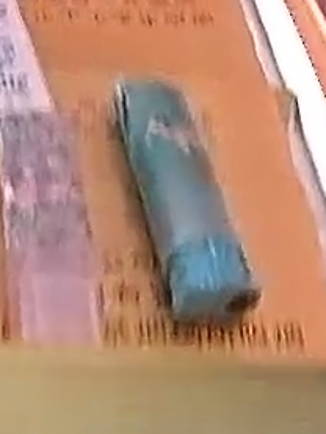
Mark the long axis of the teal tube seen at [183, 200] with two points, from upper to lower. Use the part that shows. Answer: [141, 74] and [219, 327]
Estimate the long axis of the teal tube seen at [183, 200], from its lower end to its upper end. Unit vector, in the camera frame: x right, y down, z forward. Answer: x=-0.20, y=-0.70, z=0.68
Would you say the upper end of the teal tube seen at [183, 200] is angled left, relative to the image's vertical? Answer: Yes.
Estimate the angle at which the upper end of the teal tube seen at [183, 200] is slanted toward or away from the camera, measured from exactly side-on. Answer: 45 degrees away.
